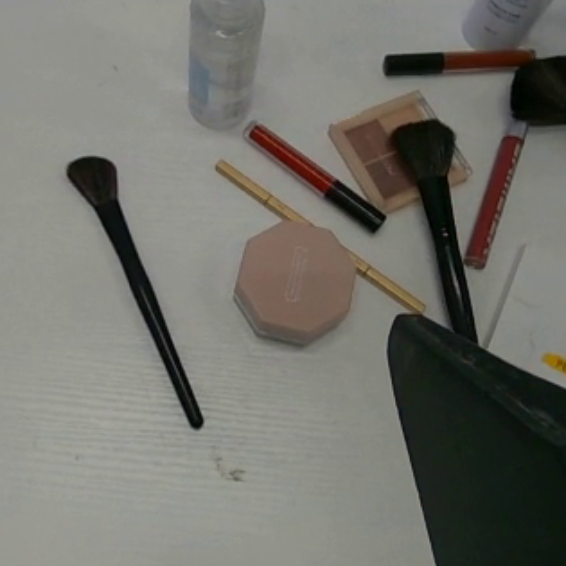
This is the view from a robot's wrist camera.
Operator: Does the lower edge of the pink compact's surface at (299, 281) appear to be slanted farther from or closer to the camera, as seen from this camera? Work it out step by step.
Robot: Normal (right, down, forward): [0.12, -0.29, -0.95]
Result: Closer
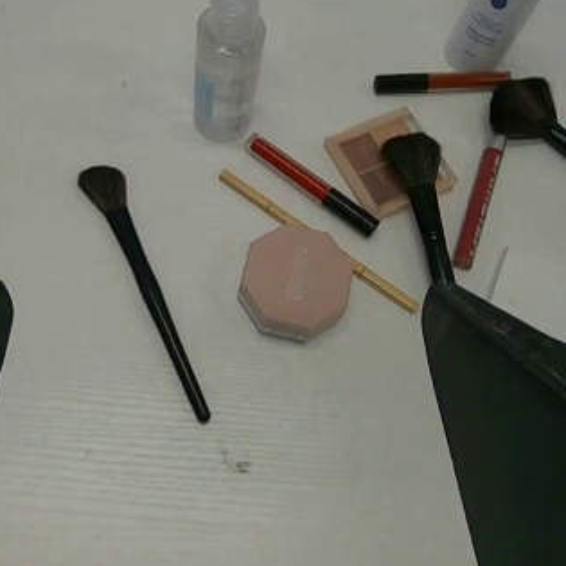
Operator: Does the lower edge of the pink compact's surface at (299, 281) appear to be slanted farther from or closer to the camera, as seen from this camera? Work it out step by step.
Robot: Normal (right, down, forward): [0.12, -0.34, -0.93]
Result: Closer
